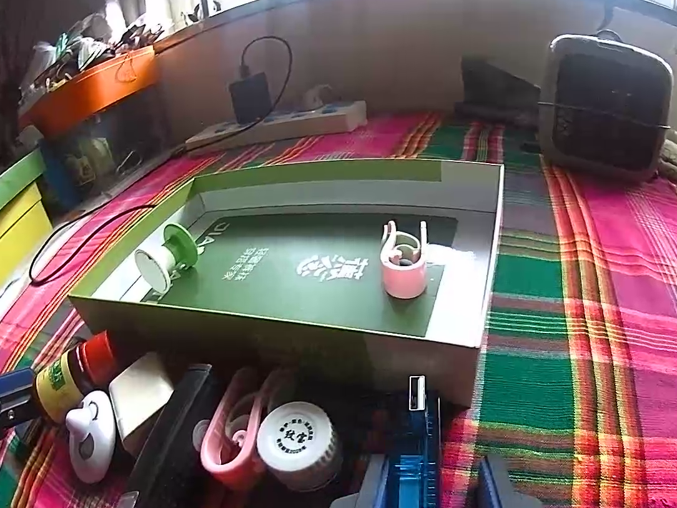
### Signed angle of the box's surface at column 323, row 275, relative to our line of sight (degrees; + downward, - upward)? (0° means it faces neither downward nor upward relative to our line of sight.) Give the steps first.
Normal (right, down, forward): x=-0.18, y=-0.81, z=-0.56
Result: -53

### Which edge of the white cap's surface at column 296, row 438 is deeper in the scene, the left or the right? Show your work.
Normal (right, down, forward): x=-0.18, y=-0.82, z=-0.54
Result: Left.

